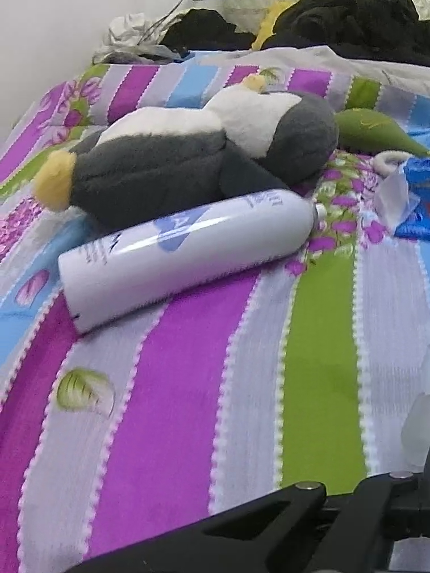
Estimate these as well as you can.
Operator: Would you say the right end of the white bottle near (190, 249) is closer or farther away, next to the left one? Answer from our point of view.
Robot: Farther away.
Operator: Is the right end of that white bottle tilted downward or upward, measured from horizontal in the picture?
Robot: Upward.
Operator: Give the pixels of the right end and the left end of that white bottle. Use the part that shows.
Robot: (321, 210) and (65, 299)
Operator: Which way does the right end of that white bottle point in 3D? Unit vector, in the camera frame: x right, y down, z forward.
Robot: x=0.91, y=-0.31, z=0.28
